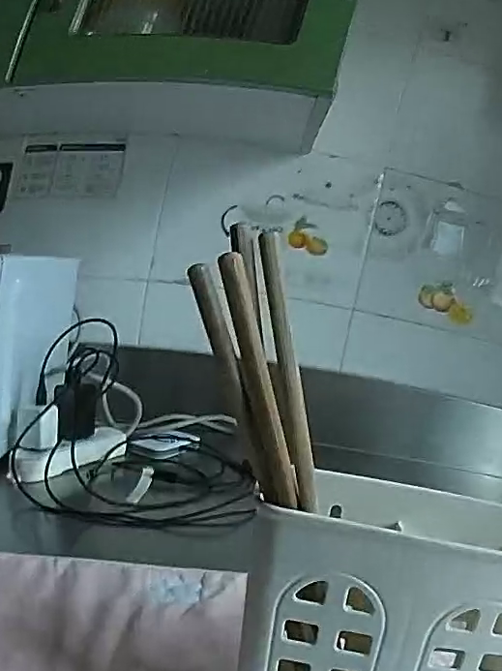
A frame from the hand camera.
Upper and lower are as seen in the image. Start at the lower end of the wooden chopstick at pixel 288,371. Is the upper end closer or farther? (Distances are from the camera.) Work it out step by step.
Ends: upper 266,231; lower 310,512
Axis, lower to upper (right, down, forward): (-0.17, -0.98, -0.10)
Result: closer
